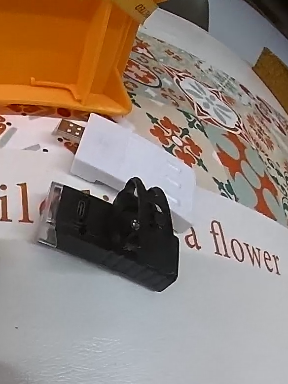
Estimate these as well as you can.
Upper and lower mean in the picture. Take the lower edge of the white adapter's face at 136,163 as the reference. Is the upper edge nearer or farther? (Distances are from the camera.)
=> farther
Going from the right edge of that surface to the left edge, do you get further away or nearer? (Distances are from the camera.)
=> nearer
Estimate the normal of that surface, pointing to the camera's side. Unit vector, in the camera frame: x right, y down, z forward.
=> (0.48, -0.54, -0.70)
